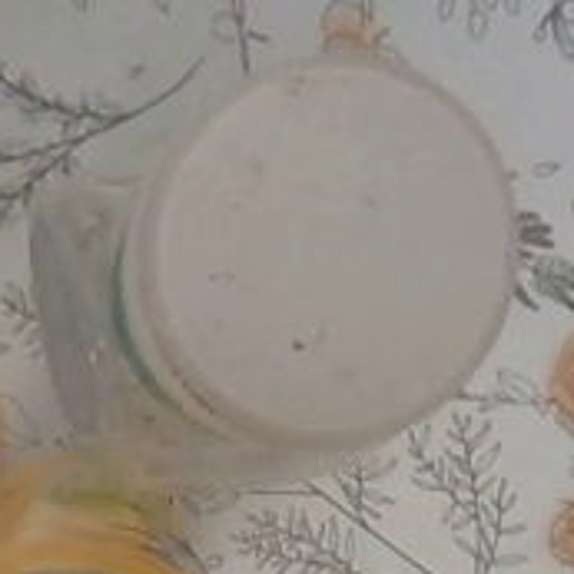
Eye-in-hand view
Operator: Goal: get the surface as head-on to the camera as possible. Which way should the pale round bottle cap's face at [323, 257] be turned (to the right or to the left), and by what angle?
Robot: turn it left by 7 degrees
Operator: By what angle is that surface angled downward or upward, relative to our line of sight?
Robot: up by 4 degrees
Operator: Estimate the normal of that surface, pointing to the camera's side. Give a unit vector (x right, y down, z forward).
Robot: (0.09, -0.04, -1.00)
